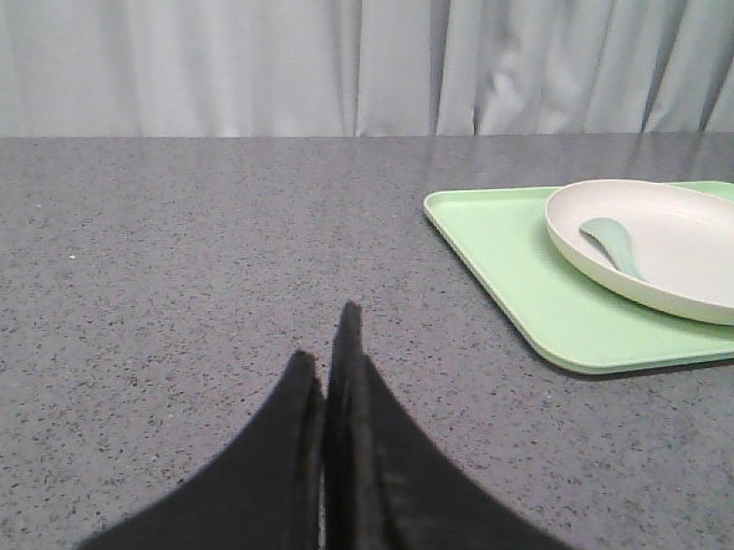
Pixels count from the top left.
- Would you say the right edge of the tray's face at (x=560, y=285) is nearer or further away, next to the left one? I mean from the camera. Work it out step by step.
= Normal (right, down, forward): [0.09, -0.85, -0.52]
Result: further away
